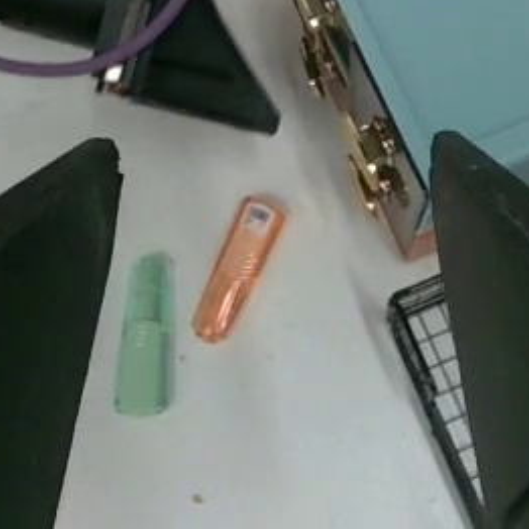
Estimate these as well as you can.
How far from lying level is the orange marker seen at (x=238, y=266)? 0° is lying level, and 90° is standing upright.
3°
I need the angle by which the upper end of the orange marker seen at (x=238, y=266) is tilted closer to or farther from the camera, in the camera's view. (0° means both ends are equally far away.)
farther by 5°
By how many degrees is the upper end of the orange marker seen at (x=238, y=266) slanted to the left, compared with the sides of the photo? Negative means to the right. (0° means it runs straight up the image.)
-23
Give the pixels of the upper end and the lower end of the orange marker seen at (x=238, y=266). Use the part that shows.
(x=268, y=195) and (x=206, y=341)
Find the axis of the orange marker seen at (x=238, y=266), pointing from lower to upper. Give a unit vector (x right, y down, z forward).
x=0.39, y=-0.92, z=0.09
